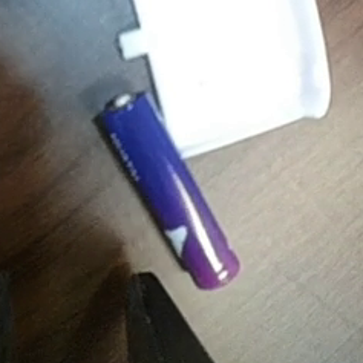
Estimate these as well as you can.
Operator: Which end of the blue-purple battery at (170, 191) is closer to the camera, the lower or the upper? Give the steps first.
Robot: Ends: upper (117, 97); lower (223, 285)
Axis, lower to upper (right, down, forward): x=-0.46, y=-0.83, z=-0.32
Result: upper
